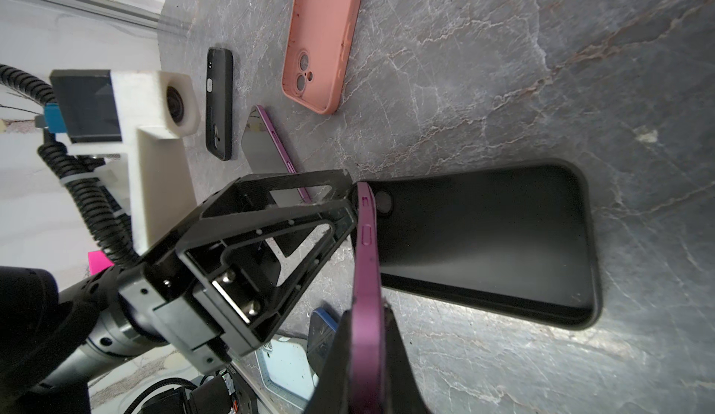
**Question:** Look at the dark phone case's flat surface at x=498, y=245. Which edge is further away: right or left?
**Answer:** the left edge

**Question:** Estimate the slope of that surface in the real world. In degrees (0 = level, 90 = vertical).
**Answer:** 1 deg

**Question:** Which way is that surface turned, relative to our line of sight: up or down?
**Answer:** down

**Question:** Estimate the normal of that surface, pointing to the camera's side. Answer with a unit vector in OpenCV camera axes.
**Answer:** (-0.68, 0.18, -0.71)

